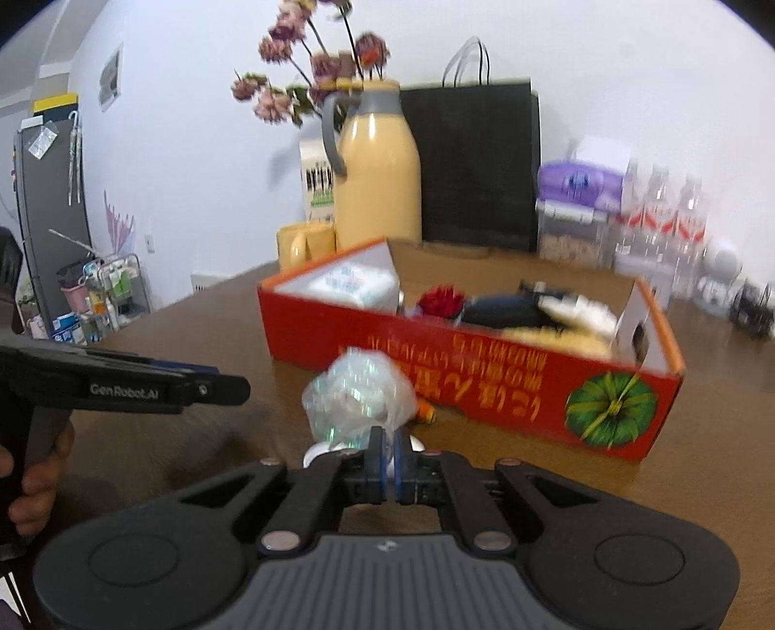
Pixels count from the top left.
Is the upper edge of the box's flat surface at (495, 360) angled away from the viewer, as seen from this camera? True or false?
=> false
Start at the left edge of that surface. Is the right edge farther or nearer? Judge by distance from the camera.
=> nearer
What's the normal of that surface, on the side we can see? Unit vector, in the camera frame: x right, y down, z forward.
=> (-0.49, 0.39, -0.78)
